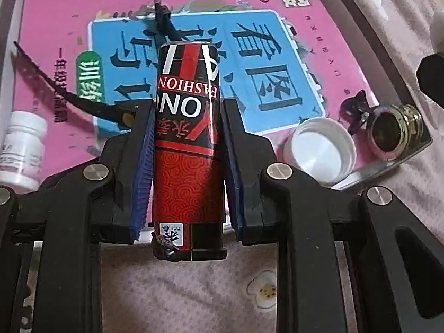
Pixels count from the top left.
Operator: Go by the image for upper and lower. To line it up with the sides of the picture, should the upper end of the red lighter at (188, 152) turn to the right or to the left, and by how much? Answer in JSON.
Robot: {"turn": "right", "degrees": 1}
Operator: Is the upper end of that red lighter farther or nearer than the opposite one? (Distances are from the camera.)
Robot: farther
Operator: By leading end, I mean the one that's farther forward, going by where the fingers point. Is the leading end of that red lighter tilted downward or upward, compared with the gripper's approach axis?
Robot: up
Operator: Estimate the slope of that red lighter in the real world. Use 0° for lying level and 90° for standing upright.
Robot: 4 degrees
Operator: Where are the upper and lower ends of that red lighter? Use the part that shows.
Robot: (186, 42) and (189, 261)
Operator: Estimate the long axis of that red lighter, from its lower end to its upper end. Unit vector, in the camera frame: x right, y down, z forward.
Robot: (-0.05, -0.99, 0.15)
